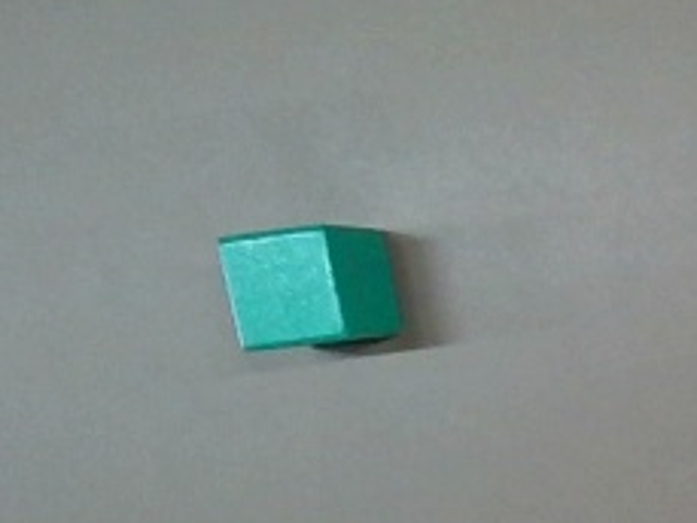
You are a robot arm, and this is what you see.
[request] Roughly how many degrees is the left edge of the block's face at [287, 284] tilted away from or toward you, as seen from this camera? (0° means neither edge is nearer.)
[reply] away by 30 degrees
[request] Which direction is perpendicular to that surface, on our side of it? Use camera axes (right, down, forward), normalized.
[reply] [-0.46, -0.03, -0.89]
